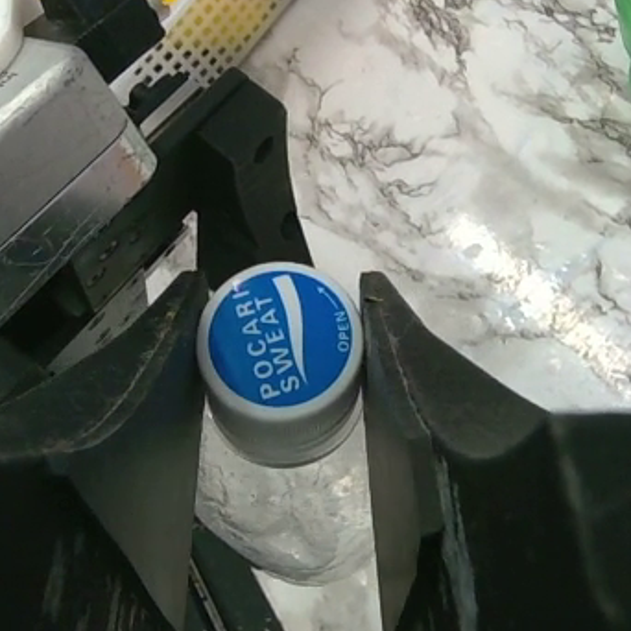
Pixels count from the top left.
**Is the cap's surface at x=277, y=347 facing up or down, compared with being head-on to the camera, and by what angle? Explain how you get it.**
Normal (right, down, forward): x=0.01, y=-0.38, z=-0.93
Result: up by 20°

